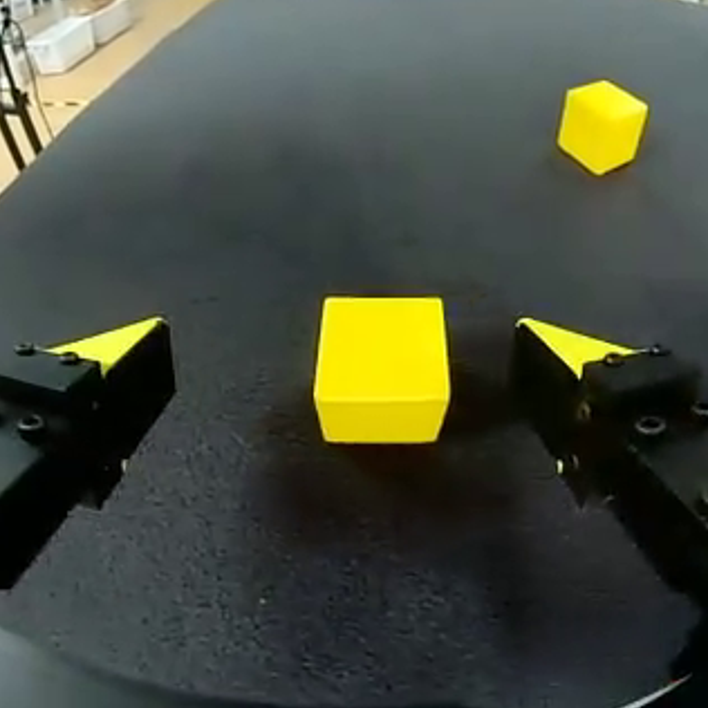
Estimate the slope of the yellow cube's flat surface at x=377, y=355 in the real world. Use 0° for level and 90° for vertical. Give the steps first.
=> Normal (right, down, forward): (-0.06, -0.51, -0.86)
Up: (-0.05, -0.52, -0.85)
Result: 1°
